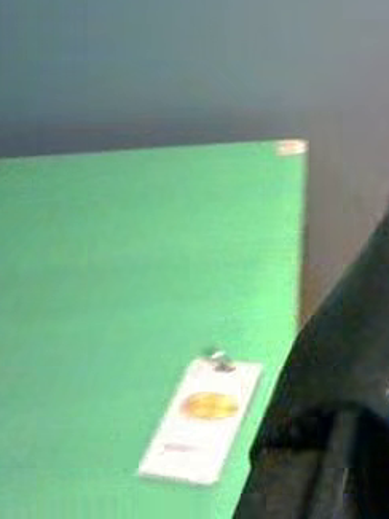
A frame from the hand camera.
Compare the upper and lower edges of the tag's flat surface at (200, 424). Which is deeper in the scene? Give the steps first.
Normal (right, down, forward): [-0.24, -0.68, -0.69]
Result: the upper edge
